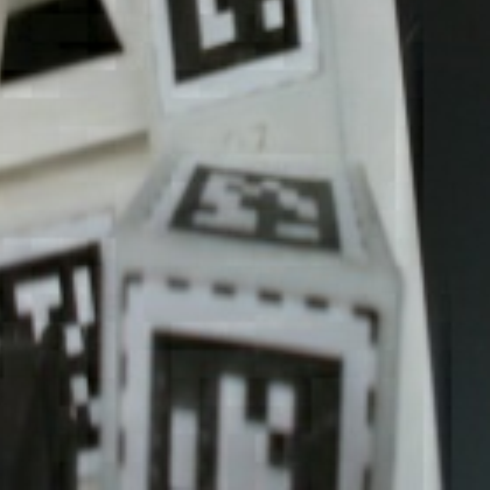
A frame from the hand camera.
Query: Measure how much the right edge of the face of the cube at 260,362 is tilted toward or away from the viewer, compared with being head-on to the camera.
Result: 3 degrees toward the viewer
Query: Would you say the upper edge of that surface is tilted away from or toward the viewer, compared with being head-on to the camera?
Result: toward the viewer
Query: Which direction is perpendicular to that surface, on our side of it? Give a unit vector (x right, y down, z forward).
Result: (-0.08, 0.26, -0.96)
